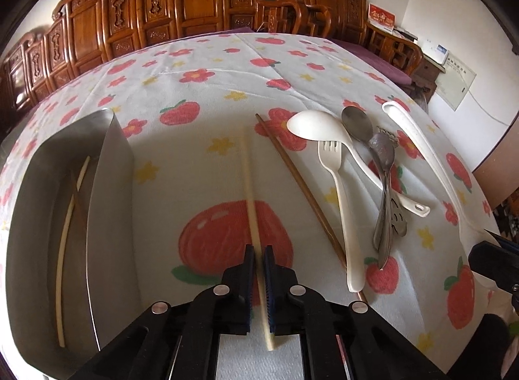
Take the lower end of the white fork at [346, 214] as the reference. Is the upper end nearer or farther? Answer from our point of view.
Farther

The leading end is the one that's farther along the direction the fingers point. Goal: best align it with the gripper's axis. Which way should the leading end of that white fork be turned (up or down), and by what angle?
Turn it down by 40°

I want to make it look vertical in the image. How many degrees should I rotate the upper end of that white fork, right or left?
Turn it right by 12°

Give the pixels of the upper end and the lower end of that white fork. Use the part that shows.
[325, 139] and [358, 291]

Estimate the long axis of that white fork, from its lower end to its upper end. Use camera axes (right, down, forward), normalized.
x=0.03, y=-0.79, z=0.62

